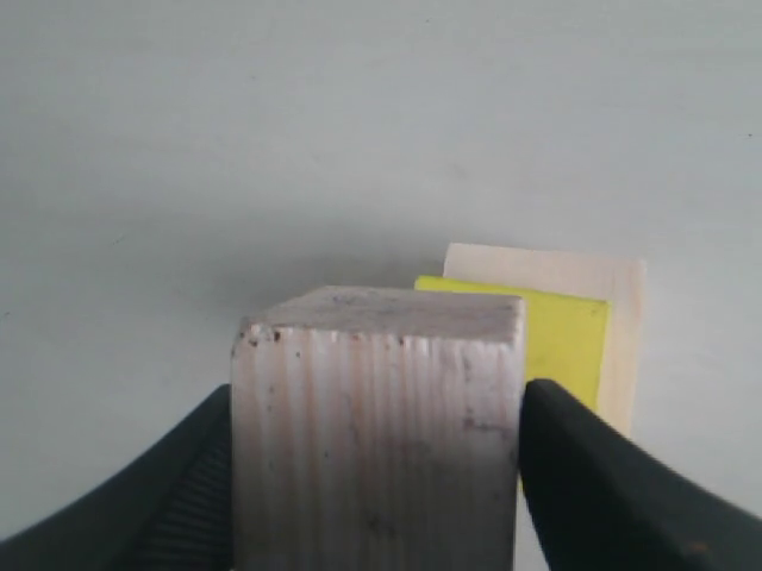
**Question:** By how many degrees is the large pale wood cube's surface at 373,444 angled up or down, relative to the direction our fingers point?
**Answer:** Up by 14 degrees

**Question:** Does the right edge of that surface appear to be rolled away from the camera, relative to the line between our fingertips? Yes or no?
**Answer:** No

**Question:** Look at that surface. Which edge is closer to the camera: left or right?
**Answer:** The right edge

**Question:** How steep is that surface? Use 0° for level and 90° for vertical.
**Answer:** 16 degrees

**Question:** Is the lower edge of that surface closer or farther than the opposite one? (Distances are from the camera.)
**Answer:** Farther

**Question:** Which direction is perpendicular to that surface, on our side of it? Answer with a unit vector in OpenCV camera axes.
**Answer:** x=-0.21, y=0.15, z=-0.97

